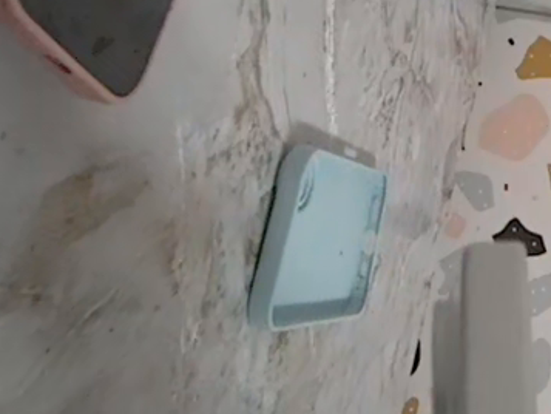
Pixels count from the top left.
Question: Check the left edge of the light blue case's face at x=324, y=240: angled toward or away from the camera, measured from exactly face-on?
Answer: toward the camera

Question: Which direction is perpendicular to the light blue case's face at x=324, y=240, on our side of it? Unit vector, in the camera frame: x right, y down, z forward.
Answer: x=0.91, y=0.24, z=-0.35

